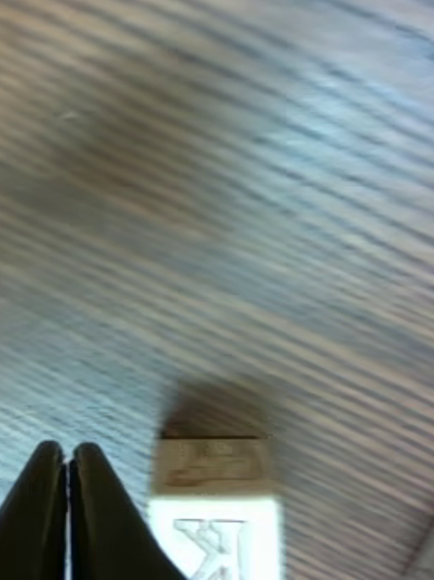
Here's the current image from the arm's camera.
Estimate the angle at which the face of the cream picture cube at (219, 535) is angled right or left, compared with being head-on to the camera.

Right by 4°

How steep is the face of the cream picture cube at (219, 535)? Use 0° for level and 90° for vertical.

3°

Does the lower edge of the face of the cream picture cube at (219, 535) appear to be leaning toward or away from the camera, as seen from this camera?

Away

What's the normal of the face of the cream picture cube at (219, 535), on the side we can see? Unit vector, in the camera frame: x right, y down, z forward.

(0.08, 0.16, -0.98)

